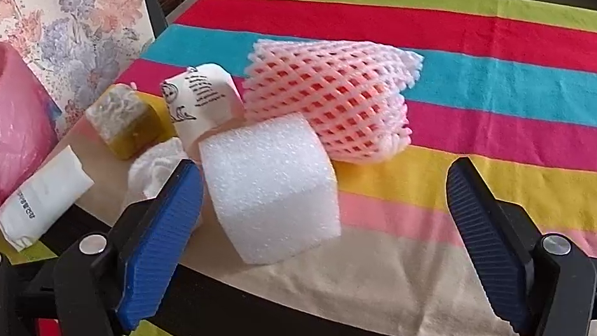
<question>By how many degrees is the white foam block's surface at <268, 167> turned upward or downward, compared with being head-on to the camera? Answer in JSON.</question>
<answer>{"direction": "up", "degrees": 36}</answer>
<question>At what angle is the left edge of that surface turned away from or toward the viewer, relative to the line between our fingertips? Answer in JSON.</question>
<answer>{"direction": "away", "degrees": 1}</answer>
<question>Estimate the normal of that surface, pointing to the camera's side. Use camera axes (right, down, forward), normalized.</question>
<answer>(-0.07, -0.58, -0.81)</answer>
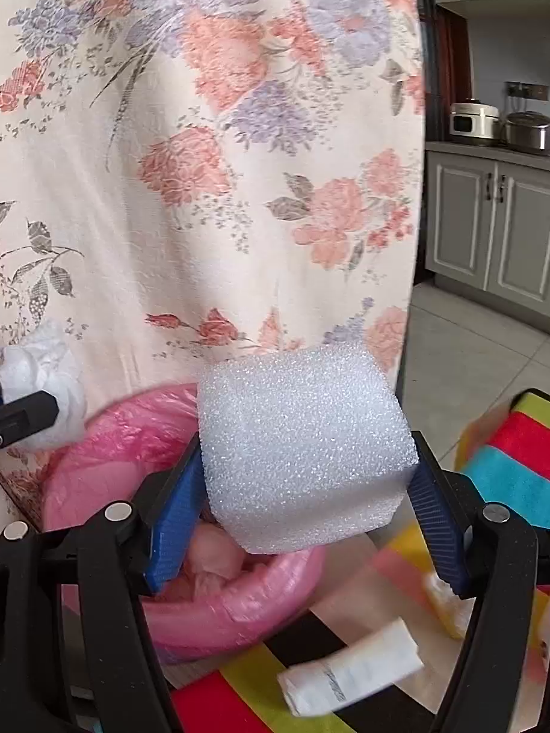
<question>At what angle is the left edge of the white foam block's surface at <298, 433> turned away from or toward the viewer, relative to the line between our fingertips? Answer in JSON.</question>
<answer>{"direction": "away", "degrees": 1}</answer>
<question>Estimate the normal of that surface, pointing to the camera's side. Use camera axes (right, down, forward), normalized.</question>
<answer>(-0.07, -0.61, -0.79)</answer>
